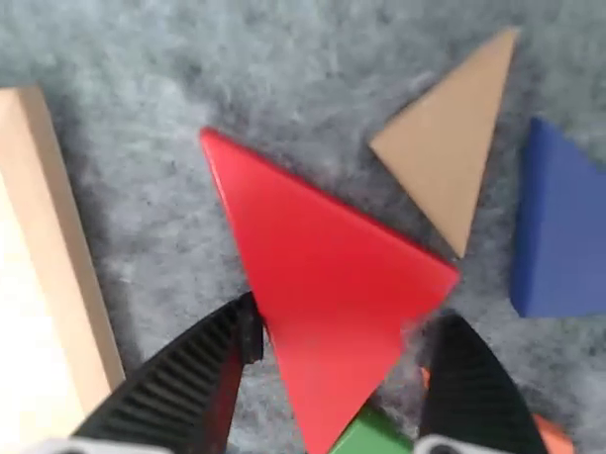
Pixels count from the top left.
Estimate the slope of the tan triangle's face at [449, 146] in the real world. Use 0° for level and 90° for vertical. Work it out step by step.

Normal (right, down, forward): x=-0.09, y=0.34, z=-0.94
Up: x=-0.04, y=0.35, z=-0.94
Result: 3°.

